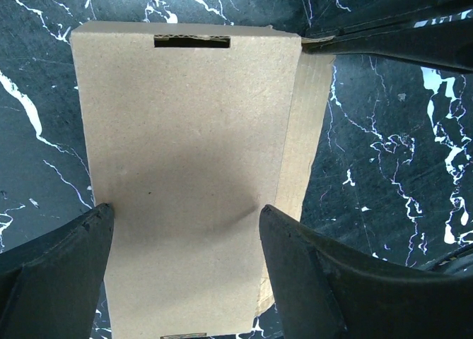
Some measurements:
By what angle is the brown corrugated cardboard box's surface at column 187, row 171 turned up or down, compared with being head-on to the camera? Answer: down by 26 degrees
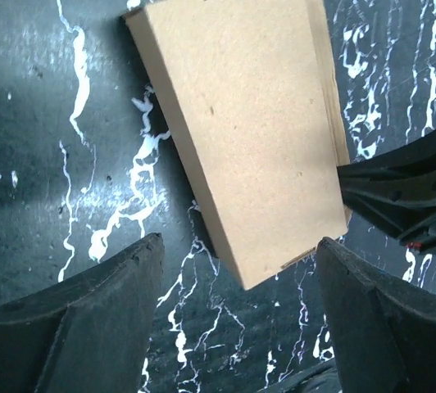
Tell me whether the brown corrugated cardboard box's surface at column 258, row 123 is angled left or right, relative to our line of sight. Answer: right
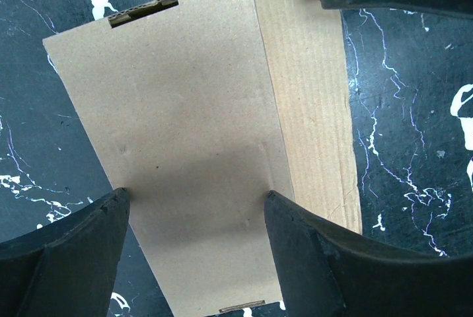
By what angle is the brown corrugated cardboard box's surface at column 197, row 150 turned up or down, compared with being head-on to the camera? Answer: down by 21 degrees
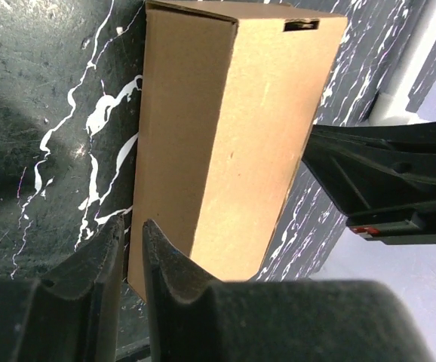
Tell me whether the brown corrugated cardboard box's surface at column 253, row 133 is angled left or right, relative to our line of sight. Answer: right
